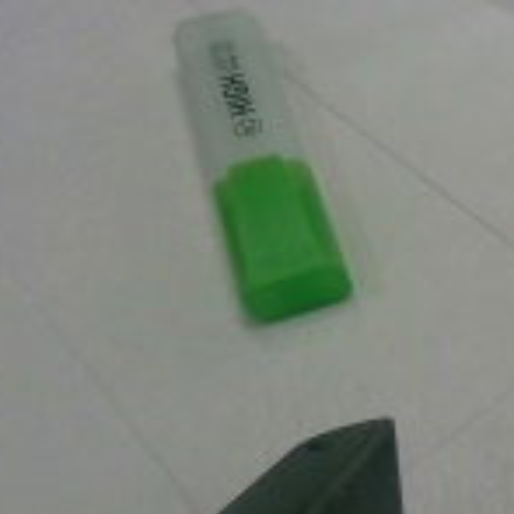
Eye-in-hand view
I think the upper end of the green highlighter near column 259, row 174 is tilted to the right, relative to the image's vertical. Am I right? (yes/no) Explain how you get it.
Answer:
Ends: upper column 210, row 14; lower column 302, row 314
Result: No
